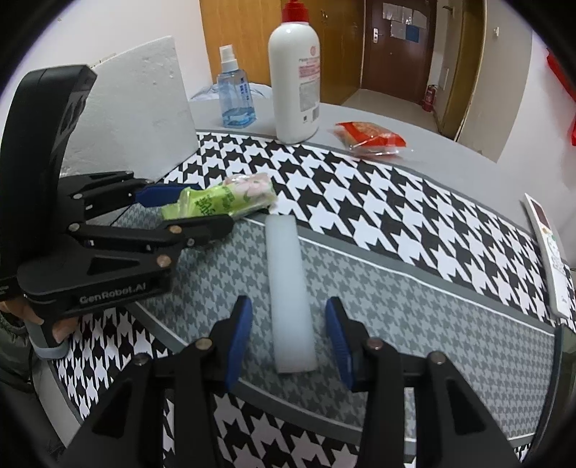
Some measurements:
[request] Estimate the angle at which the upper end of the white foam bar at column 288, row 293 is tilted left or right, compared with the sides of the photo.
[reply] 6° left
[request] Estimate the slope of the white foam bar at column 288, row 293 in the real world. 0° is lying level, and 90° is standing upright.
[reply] 1°
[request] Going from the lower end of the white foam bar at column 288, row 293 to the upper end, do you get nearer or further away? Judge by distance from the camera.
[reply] Further away
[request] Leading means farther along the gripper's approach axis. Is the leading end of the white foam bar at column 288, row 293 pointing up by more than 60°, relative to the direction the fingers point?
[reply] No
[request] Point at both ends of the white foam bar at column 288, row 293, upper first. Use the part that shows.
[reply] column 279, row 213 and column 297, row 373
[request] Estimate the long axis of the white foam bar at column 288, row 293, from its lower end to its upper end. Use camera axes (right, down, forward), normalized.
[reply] [-0.10, -0.79, 0.60]
